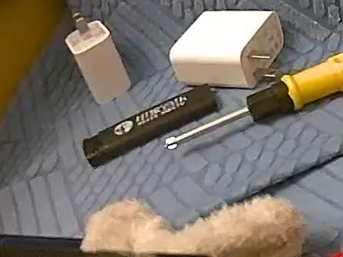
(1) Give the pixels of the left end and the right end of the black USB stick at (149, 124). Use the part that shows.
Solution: (84, 156) and (215, 95)
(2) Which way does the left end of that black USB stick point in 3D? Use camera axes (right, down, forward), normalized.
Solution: x=-0.92, y=0.39, z=0.05
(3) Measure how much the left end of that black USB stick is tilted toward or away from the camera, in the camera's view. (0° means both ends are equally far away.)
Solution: 5 degrees away
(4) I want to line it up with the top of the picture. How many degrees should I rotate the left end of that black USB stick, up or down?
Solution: turn it 25 degrees up
